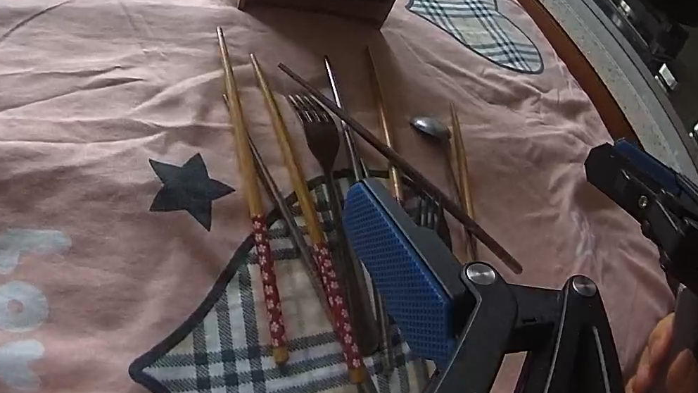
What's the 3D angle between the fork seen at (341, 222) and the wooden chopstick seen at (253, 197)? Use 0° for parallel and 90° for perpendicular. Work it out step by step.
Ends: upper (306, 89); lower (365, 356)
Axis, lower to upper (right, down, forward): [-0.25, -0.89, 0.39]
Other ends: upper (217, 28); lower (282, 364)
Other axis, lower to upper: [-0.30, -0.88, 0.37]
Result: 3 degrees

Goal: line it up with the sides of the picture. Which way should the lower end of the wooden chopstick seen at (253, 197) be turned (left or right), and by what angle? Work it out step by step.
Ends: lower (282, 364); upper (217, 28)
Result: Turn it 11 degrees left

